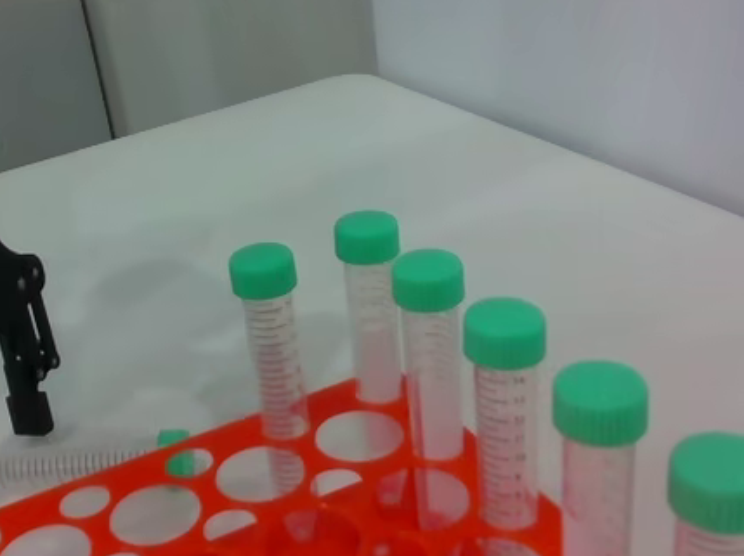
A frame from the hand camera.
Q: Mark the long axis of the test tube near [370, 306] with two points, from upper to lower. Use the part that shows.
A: [362, 211] and [379, 403]
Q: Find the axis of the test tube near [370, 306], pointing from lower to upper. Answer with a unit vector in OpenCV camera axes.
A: x=-0.06, y=-0.83, z=-0.56
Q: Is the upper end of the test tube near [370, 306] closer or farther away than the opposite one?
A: Closer
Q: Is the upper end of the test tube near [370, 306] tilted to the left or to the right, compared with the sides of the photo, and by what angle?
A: Left by 5 degrees
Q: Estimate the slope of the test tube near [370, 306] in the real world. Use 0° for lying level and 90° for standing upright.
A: 85 degrees
